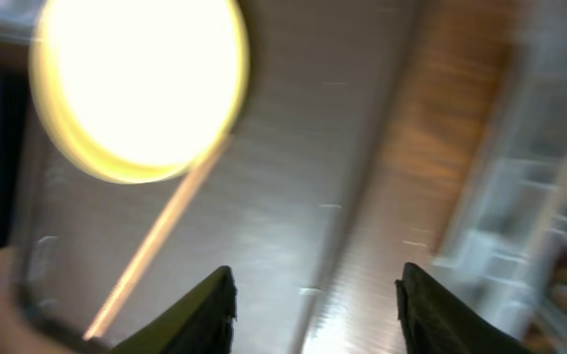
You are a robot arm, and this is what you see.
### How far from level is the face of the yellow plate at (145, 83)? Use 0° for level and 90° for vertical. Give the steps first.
Normal (right, down, forward): [-0.30, 0.09, -0.95]
Up: [-0.31, 0.09, -0.95]
Result: 0 degrees.

